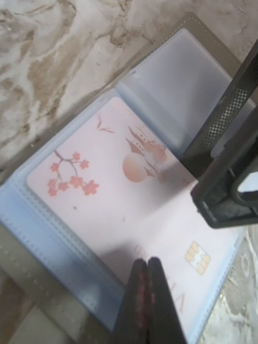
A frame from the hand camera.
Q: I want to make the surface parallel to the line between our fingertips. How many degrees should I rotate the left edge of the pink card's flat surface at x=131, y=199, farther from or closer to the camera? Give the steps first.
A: Normal (right, down, forward): (0.31, -0.21, -0.93)
Line between the fingertips: (1.00, 0.00, -0.07)
Result: turn it farther from the camera by 22 degrees
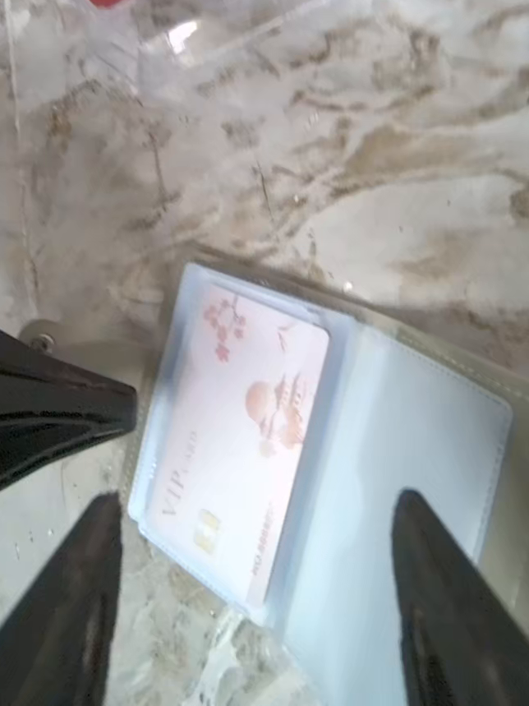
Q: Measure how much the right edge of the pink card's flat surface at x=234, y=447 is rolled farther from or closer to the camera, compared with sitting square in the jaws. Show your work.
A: Normal (right, down, forward): (-0.52, 0.05, -0.85)
Line between the fingertips: (1.00, 0.01, 0.01)
Result: closer by 32 degrees
